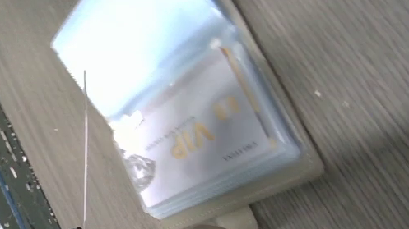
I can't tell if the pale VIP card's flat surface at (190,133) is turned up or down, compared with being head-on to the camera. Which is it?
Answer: Down
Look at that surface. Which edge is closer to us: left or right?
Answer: The right edge
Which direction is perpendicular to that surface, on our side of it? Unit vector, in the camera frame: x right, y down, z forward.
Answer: (-0.50, 0.09, -0.86)
